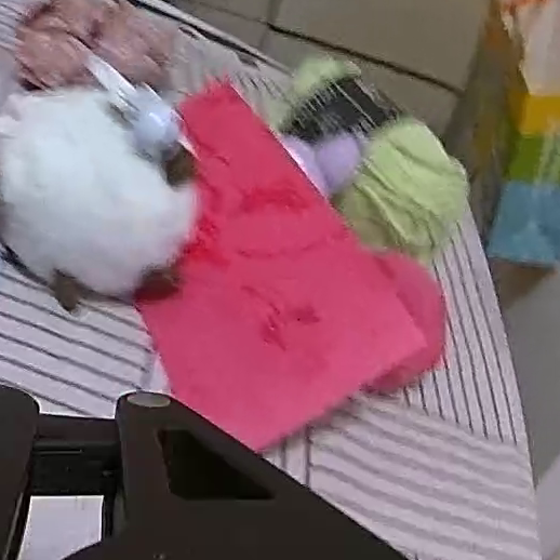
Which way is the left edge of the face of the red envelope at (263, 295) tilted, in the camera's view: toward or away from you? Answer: Away.
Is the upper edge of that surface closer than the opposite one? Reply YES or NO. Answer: NO
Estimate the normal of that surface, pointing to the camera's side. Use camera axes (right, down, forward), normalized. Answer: x=-0.19, y=-0.58, z=-0.79
